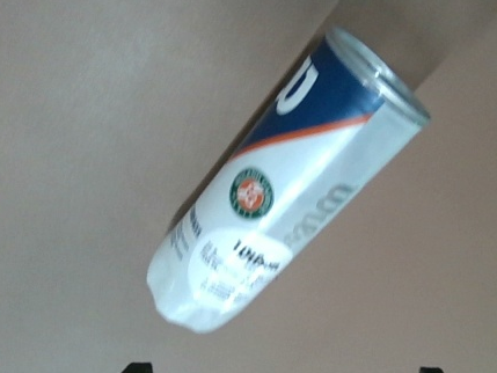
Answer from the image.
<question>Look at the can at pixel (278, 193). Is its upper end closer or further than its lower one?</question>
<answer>closer</answer>
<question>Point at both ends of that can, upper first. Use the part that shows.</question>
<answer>(389, 67) and (168, 320)</answer>
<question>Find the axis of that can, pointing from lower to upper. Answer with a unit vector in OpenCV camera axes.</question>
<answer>[0.57, -0.69, -0.44]</answer>
